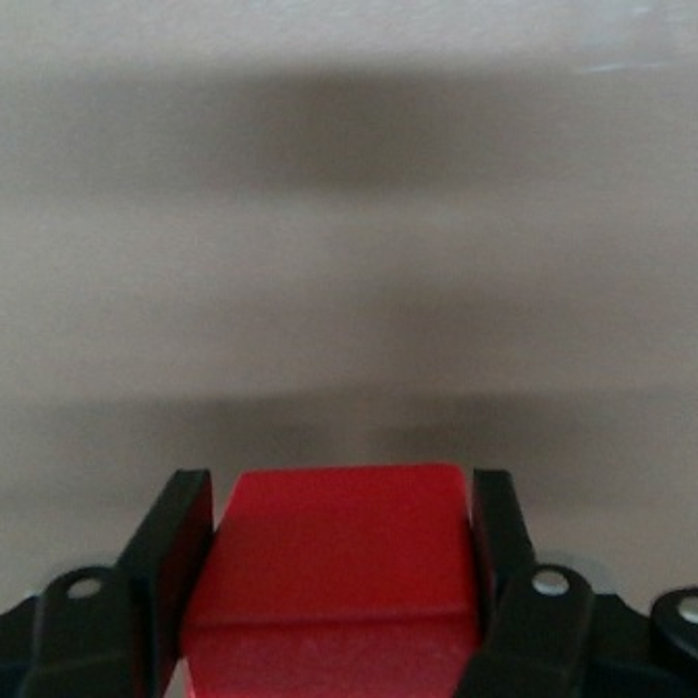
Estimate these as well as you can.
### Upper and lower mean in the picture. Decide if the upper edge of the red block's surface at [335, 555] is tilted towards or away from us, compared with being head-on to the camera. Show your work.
Normal (right, down, forward): [-0.08, -0.92, -0.38]
Result: away

